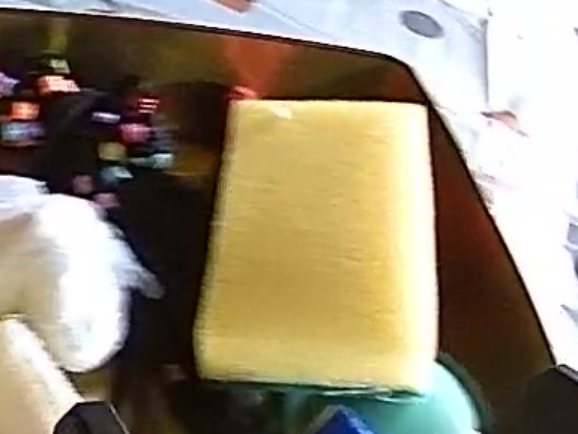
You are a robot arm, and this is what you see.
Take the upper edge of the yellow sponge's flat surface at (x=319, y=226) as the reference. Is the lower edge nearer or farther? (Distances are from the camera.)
nearer
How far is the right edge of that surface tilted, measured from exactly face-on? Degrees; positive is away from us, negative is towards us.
4
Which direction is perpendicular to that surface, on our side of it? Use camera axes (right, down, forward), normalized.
[0.02, -0.64, -0.77]
